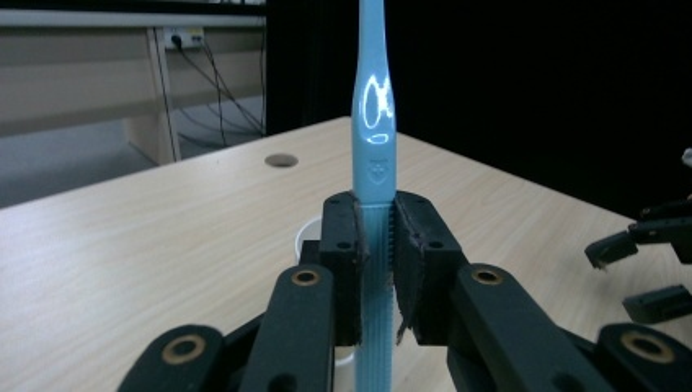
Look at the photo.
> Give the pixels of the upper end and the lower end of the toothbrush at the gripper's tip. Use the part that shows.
column 373, row 0 and column 378, row 391
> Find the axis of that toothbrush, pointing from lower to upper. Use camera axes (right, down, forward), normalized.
x=-0.02, y=-0.99, z=-0.12
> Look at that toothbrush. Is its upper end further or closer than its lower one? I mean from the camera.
Closer.
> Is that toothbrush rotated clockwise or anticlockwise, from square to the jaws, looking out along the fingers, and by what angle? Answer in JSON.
{"direction": "anticlockwise", "degrees": 1}
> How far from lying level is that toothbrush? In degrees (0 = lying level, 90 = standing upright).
64°.
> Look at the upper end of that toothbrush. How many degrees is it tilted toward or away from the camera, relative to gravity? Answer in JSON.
{"direction": "away", "degrees": 24}
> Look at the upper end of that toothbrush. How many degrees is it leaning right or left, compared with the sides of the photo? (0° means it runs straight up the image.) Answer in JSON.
{"direction": "left", "degrees": 1}
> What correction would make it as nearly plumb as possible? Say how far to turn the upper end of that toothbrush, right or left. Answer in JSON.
{"turn": "right", "degrees": 12}
